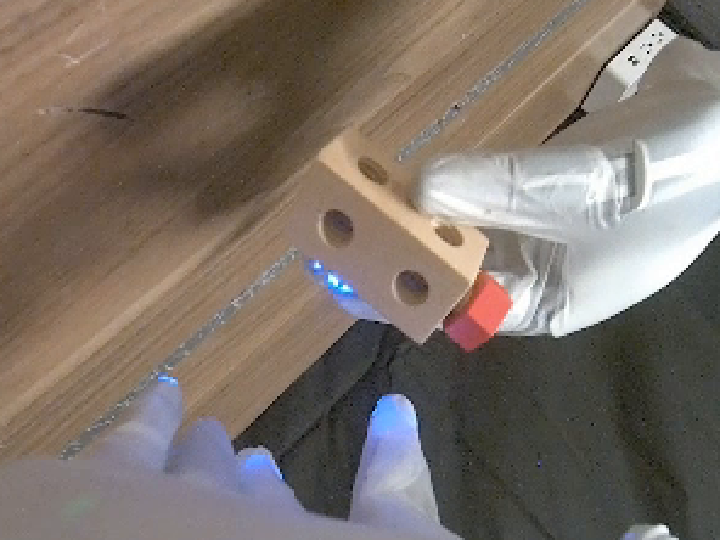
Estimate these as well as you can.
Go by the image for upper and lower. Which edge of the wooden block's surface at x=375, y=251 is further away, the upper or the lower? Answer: The lower edge.
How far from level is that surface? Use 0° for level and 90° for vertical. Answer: 73 degrees.
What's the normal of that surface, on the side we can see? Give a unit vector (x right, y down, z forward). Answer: [-0.31, 0.42, -0.85]
